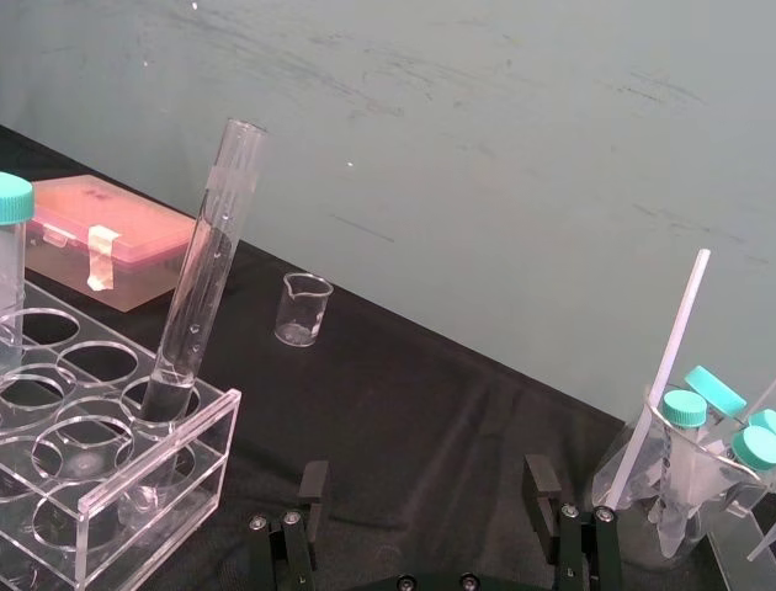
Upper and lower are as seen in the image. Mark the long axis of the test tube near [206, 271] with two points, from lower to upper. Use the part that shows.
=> [161, 423] and [250, 123]
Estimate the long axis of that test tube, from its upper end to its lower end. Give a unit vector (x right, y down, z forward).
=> [-0.36, 0.91, 0.22]
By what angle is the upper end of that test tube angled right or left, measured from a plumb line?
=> right by 7 degrees
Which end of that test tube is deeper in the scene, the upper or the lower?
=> lower
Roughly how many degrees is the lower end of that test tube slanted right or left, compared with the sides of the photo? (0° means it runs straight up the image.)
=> left by 16 degrees
